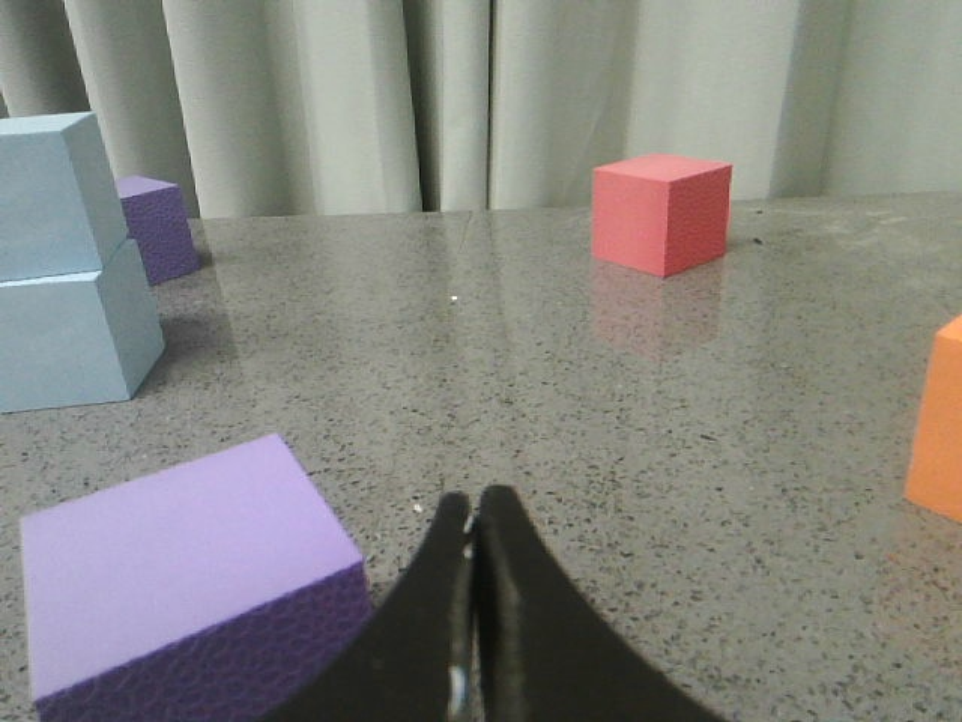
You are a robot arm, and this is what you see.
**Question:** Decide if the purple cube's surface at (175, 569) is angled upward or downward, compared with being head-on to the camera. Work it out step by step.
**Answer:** Normal (right, down, forward): [-0.05, -0.89, -0.45]
Result: up

